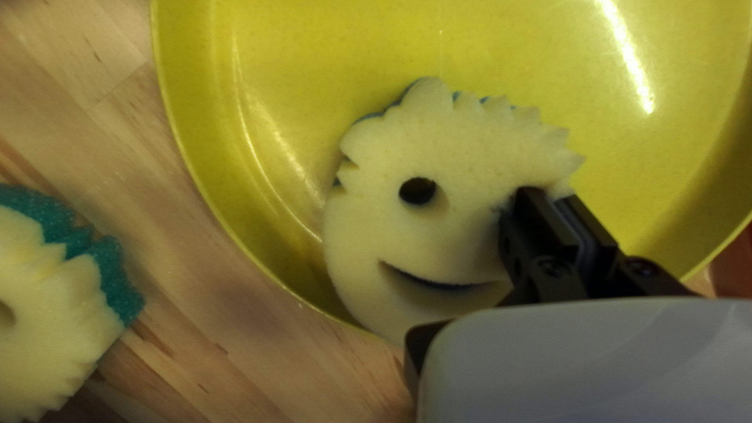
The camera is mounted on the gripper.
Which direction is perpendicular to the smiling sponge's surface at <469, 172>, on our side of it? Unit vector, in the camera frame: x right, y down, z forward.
x=-0.08, y=0.36, z=-0.93
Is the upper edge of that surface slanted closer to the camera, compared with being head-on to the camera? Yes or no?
yes
